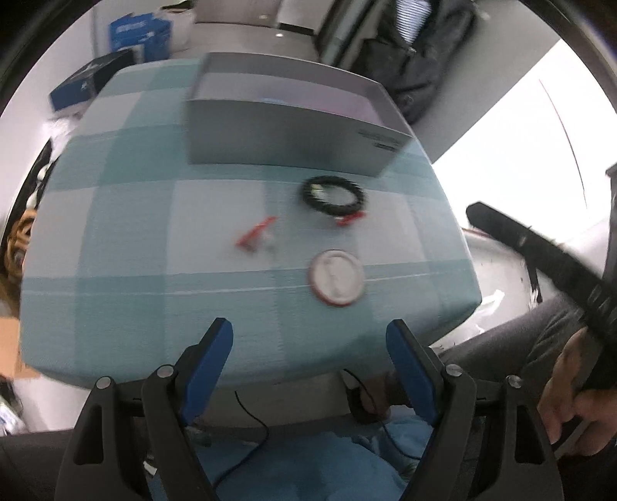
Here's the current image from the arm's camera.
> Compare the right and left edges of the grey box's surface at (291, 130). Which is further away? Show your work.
Normal (right, down, forward): x=0.15, y=0.93, z=-0.35
Result: right
